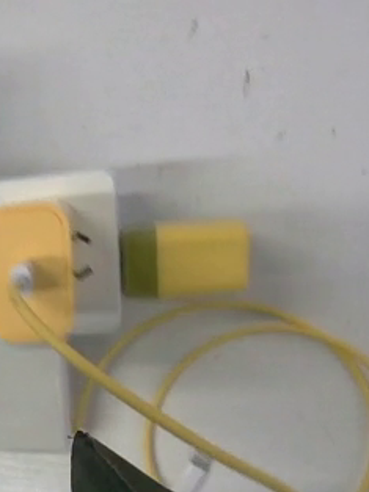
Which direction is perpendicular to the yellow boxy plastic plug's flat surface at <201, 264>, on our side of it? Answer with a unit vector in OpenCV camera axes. (0.10, -0.31, -0.95)
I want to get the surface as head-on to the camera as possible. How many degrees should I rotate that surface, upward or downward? Turn it 16° downward.
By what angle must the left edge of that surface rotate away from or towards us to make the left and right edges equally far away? Turn it 7° away from us.
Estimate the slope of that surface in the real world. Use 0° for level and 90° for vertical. 8°.
